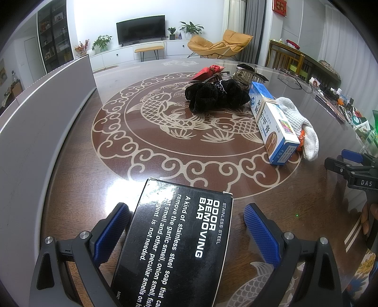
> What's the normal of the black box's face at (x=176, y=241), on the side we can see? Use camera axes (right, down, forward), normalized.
(0.05, -0.67, -0.74)
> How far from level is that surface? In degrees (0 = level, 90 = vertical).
2°
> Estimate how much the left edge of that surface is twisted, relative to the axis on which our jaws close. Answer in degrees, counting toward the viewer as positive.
1
